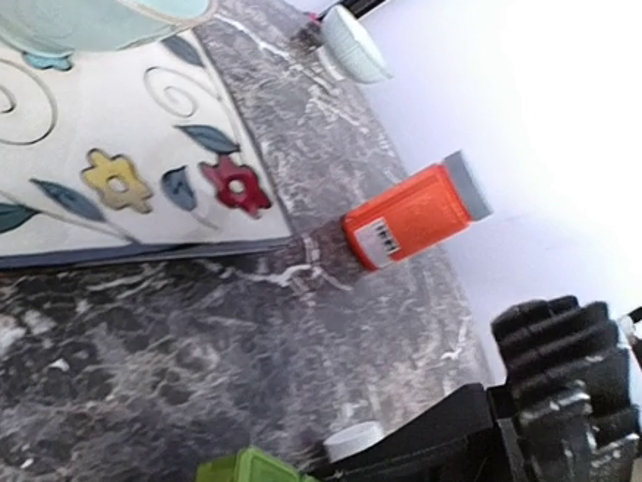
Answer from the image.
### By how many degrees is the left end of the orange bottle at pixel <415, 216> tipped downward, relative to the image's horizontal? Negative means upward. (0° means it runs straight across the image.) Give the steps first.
Ends: left <352, 248>; right <478, 184>
Result: 27

